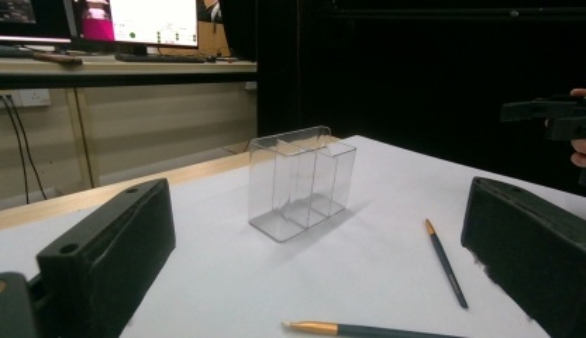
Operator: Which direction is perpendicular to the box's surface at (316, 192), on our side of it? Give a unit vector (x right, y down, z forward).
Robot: x=0.72, y=0.32, z=-0.62
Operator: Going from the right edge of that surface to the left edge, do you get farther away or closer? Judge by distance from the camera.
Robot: Closer
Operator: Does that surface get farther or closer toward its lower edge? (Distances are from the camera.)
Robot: Farther
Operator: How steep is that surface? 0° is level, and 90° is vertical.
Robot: 88°
